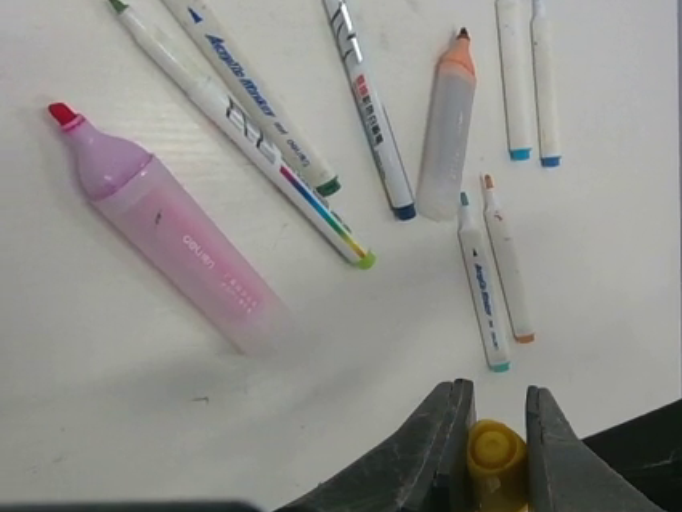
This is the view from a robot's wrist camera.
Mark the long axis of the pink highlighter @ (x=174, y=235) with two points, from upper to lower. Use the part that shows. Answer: (x=52, y=103) and (x=275, y=344)
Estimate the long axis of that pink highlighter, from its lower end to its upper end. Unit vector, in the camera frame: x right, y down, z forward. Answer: (-0.50, -0.73, -0.46)
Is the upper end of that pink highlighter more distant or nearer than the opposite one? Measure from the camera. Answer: Nearer
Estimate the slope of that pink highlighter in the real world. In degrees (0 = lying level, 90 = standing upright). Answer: 1 degree
